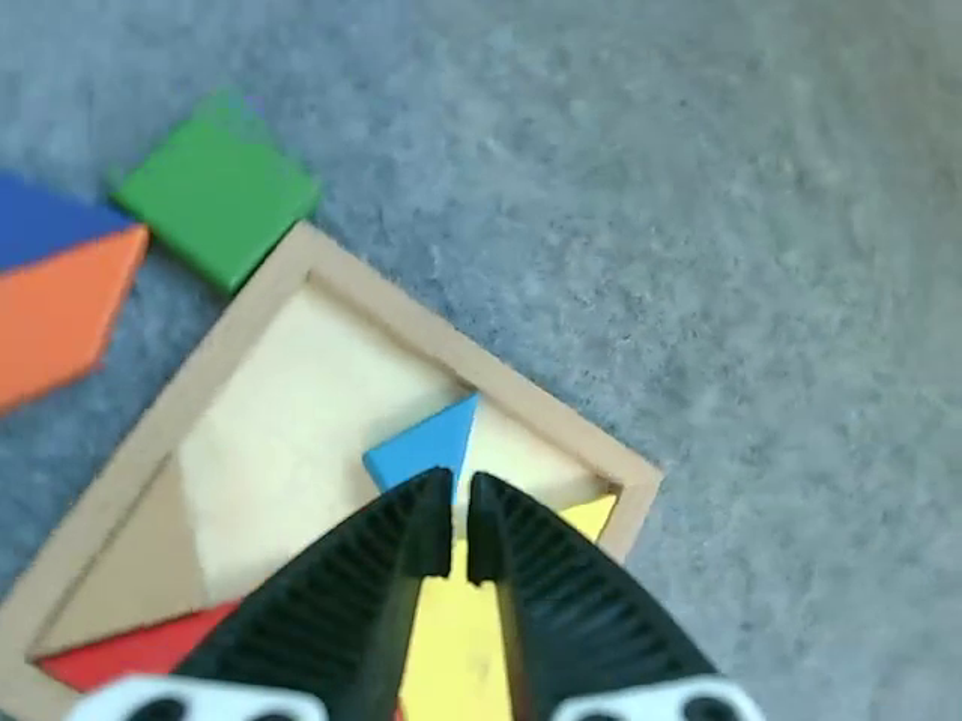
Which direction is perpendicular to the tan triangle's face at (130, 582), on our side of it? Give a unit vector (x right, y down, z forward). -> x=0.29, y=-0.21, z=-0.93
